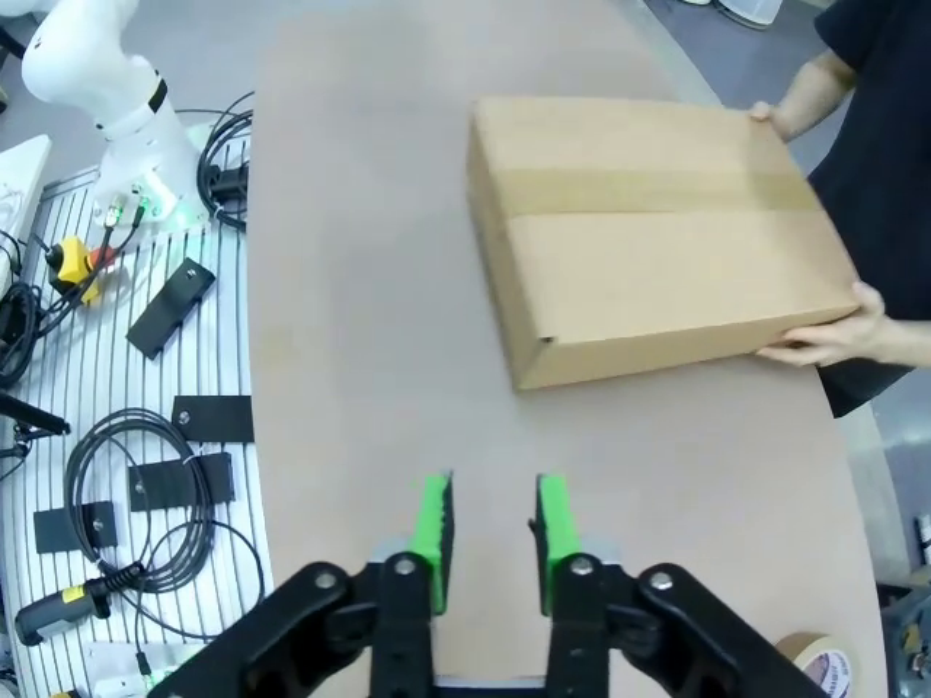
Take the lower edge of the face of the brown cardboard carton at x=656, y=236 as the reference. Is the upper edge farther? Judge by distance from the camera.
Yes.
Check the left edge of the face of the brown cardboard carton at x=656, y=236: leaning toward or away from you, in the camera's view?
Toward.
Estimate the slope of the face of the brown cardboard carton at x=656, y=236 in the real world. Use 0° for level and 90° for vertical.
3°.
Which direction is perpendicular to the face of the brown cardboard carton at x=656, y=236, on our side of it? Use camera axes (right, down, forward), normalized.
(0.09, -0.39, -0.92)
